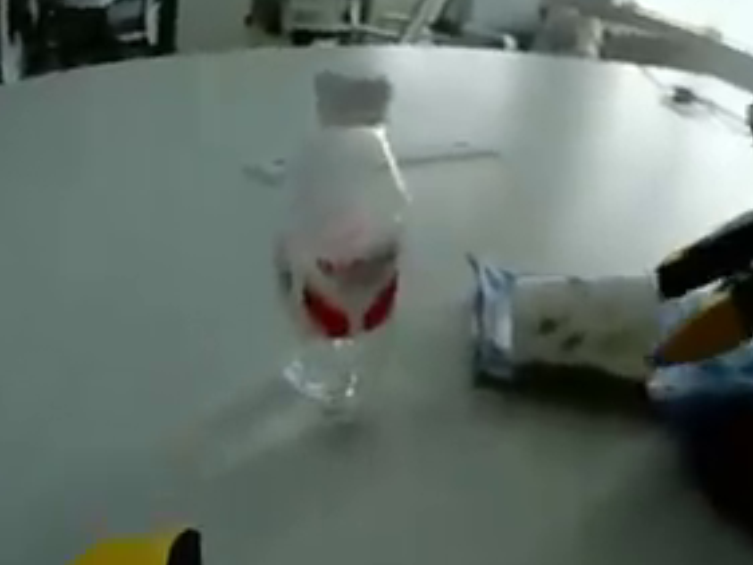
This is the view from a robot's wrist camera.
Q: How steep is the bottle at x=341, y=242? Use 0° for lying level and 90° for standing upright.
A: 80 degrees
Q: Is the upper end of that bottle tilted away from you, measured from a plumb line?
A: Yep
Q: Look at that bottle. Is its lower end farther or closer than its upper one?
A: Farther
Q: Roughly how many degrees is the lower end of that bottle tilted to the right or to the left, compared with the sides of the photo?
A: 5 degrees left
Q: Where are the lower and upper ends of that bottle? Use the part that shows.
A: x=331, y=410 and x=362, y=76
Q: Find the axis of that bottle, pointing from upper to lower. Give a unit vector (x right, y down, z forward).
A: (-0.10, 0.90, 0.41)
